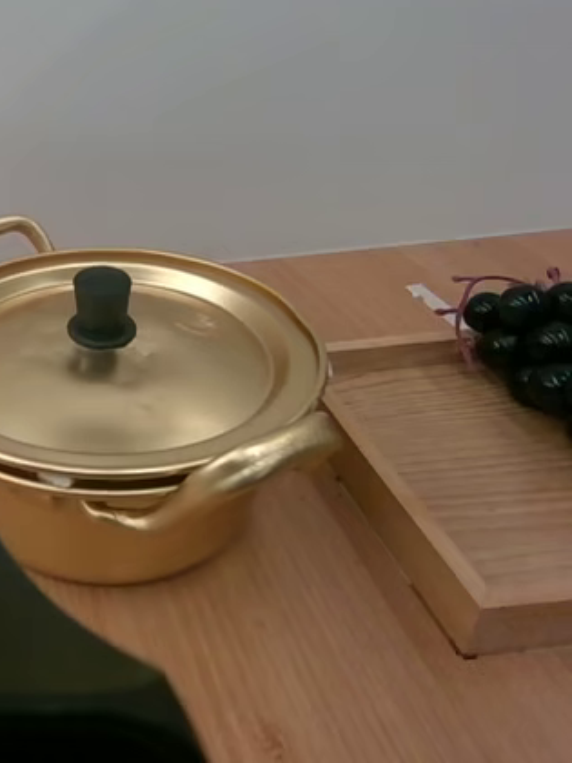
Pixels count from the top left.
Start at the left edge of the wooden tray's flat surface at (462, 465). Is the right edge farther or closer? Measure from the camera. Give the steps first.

Normal (right, down, forward): x=0.13, y=-0.82, z=-0.56
Result: Farther.

